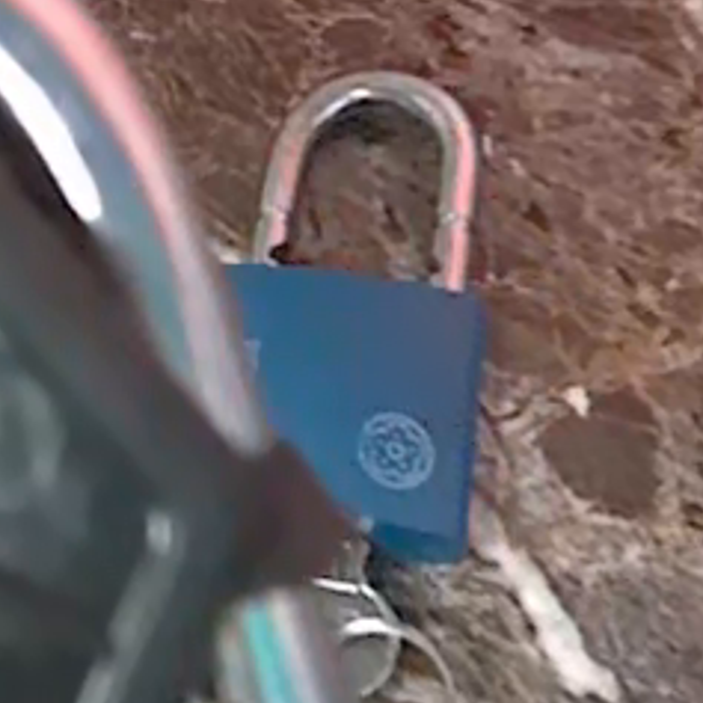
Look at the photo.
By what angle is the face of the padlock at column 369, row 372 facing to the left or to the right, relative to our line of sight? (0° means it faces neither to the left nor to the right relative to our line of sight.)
To the right by 5 degrees.
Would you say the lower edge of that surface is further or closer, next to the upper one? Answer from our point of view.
Closer.
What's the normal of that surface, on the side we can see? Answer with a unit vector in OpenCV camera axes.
x=0.07, y=-0.42, z=-0.90
